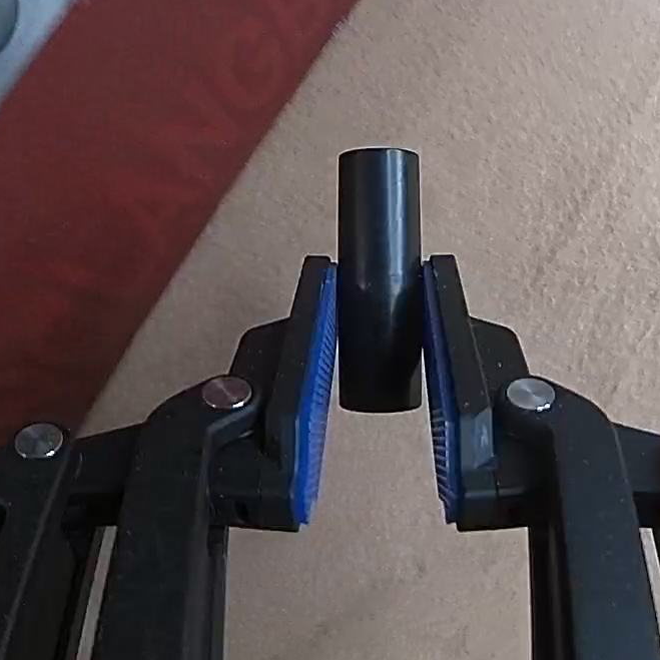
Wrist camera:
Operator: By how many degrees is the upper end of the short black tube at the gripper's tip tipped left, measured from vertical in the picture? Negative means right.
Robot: 1
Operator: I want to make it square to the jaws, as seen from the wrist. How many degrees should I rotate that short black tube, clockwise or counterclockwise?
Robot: turn it 1 deg clockwise
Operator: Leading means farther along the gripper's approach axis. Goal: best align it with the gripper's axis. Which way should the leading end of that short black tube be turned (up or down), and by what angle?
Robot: turn it 57 deg down
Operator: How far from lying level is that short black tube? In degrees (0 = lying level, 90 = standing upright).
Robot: 8 deg
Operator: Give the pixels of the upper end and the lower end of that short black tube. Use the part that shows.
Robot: column 378, row 147 and column 383, row 412
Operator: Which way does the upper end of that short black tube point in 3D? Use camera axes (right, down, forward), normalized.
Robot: [-0.01, -1.00, -0.03]
